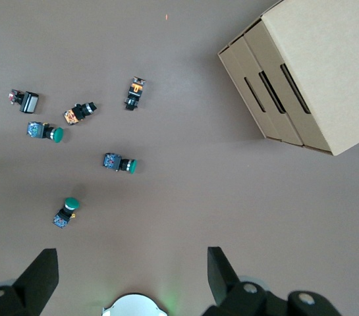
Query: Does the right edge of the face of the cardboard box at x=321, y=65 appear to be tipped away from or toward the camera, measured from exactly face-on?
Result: away from the camera
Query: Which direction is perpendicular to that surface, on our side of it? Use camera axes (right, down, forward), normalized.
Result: [0.08, 0.19, -0.98]
